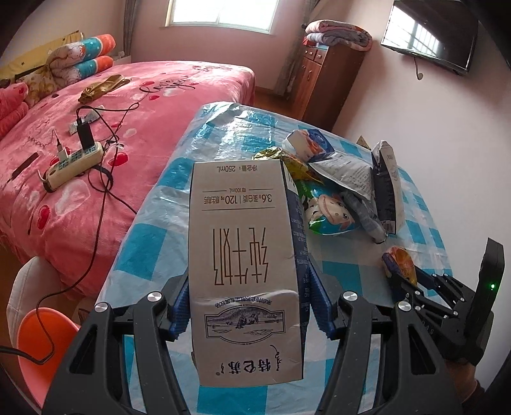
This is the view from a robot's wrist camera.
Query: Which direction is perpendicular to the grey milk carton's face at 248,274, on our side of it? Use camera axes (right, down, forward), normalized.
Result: x=0.05, y=-0.40, z=-0.92
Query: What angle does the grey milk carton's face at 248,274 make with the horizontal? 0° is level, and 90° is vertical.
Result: 19 degrees.
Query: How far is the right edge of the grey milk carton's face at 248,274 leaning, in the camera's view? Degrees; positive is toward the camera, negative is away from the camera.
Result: -1
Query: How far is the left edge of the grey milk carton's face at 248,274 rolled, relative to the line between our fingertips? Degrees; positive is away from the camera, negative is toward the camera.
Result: -1
